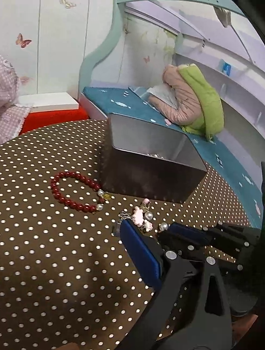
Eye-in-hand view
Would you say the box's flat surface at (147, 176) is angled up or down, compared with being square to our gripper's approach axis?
down
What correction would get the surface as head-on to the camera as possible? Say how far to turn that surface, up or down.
turn it up by 46 deg
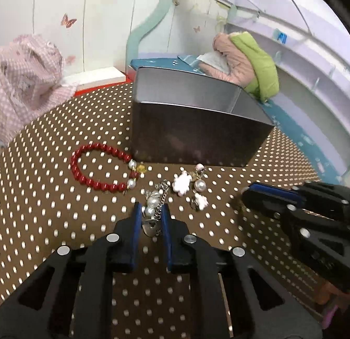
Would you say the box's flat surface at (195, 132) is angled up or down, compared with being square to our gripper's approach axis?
down
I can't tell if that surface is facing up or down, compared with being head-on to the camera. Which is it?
down
